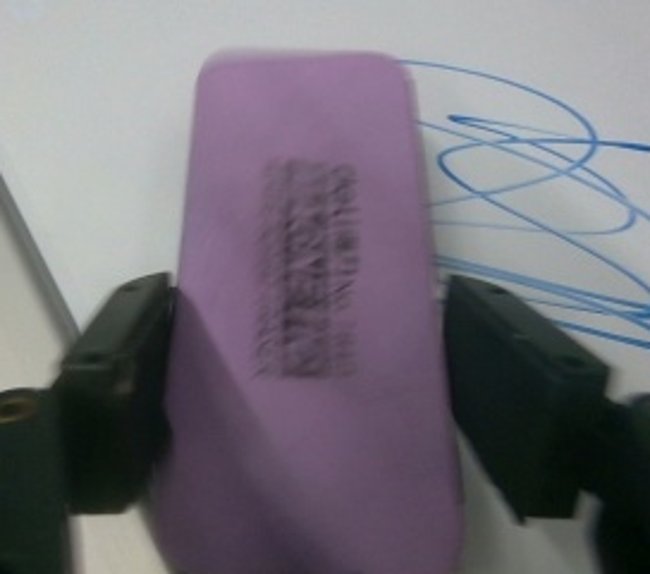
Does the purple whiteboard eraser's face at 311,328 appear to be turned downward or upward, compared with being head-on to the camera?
Up
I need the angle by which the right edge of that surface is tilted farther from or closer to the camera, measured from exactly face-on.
4 degrees farther
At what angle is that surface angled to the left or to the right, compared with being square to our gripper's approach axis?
4 degrees left
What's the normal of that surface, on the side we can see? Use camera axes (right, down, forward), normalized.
(0.08, -0.34, -0.94)
